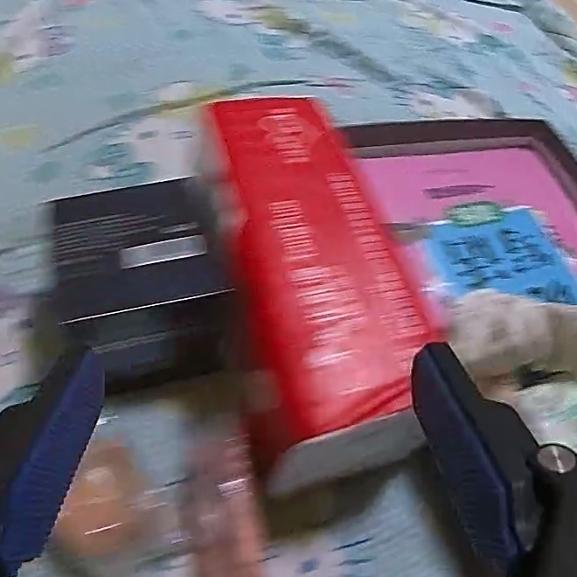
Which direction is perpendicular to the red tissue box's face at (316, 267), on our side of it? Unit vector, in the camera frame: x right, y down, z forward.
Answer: (0.15, -0.54, -0.83)
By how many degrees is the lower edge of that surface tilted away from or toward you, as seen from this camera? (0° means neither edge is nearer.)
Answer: 36° toward
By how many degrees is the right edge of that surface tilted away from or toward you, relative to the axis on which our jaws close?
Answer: 5° away
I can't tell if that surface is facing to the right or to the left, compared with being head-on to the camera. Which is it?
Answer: right
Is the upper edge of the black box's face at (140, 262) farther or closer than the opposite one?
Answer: farther
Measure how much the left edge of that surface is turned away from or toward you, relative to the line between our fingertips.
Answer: 4° toward
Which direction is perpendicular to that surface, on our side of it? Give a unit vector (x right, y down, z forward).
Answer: (0.11, -0.56, -0.82)
